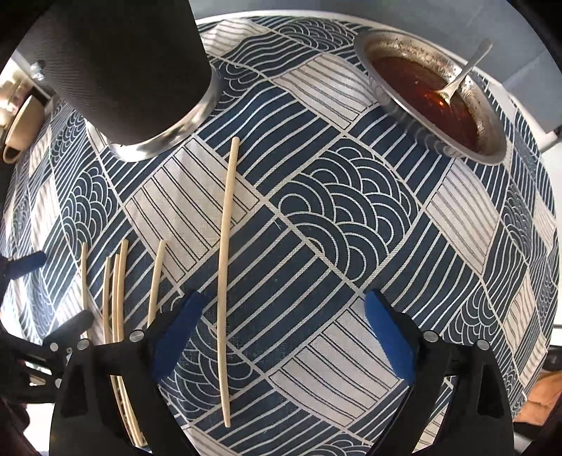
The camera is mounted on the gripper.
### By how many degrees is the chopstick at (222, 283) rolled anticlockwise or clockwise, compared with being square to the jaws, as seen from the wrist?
2 degrees clockwise

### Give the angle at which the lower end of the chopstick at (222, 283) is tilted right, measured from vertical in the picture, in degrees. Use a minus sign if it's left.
-2

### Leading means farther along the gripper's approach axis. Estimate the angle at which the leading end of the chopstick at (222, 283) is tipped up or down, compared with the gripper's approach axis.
66 degrees up

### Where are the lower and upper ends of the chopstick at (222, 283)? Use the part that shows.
(227, 427) and (236, 136)

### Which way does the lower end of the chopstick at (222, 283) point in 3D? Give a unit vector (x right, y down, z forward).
(-0.04, 0.98, -0.19)

